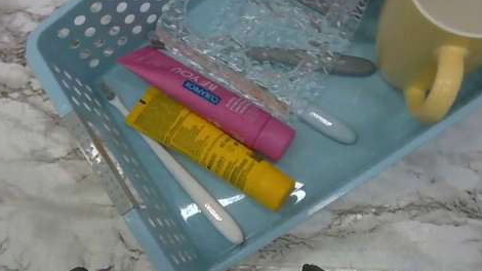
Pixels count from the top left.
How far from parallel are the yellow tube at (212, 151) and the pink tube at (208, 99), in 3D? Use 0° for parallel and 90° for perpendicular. 8 deg.
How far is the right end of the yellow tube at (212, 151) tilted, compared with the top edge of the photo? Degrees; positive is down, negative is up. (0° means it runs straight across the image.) 32
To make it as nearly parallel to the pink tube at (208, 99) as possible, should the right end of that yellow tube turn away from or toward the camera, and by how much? Turn it 8 deg away from the camera.
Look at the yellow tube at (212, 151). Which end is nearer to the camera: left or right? Right.
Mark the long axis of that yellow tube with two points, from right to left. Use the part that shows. (287, 198) and (135, 102)
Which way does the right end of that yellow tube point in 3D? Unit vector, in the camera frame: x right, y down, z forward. (0.80, 0.48, -0.36)
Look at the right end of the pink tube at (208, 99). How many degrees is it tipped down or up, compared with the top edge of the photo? 31 deg down.
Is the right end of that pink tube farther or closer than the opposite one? Closer.
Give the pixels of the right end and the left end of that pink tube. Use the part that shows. (287, 148) and (123, 48)
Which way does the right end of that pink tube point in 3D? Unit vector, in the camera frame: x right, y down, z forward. (0.83, 0.51, -0.23)
